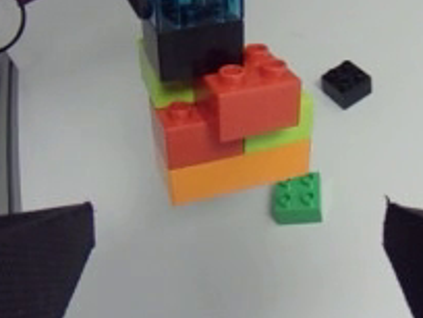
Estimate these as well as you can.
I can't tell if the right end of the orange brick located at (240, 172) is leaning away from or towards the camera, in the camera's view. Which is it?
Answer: away from the camera
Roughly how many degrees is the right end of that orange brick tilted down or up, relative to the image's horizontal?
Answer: up by 12 deg
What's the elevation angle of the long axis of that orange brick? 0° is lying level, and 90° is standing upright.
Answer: 14 deg
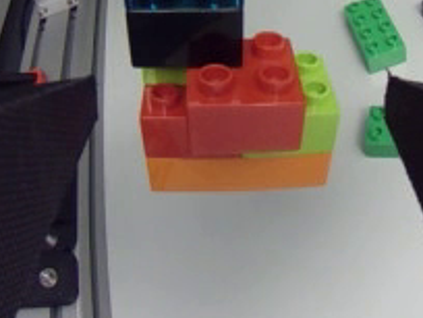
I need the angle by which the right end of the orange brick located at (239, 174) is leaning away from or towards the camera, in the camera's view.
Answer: towards the camera by 5 deg
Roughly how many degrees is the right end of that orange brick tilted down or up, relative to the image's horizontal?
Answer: up by 1 deg
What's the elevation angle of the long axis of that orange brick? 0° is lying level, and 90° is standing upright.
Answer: 13 deg
